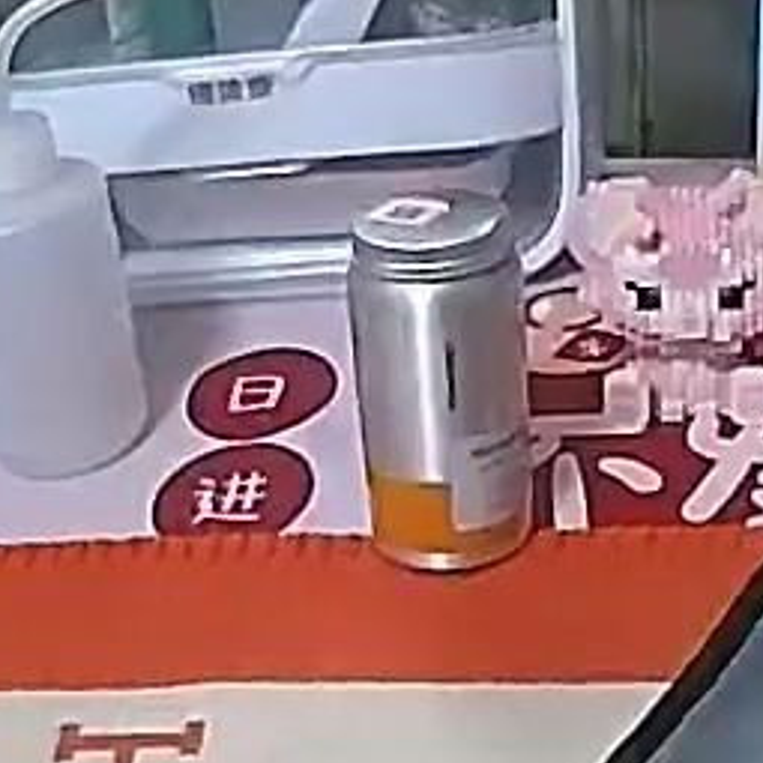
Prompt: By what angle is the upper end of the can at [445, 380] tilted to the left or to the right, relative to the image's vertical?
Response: 5° left

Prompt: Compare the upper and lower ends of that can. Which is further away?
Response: Lower

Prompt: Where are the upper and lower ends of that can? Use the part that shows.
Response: [428, 193] and [464, 568]

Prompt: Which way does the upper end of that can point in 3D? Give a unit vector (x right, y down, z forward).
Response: x=-0.11, y=-0.91, z=-0.41

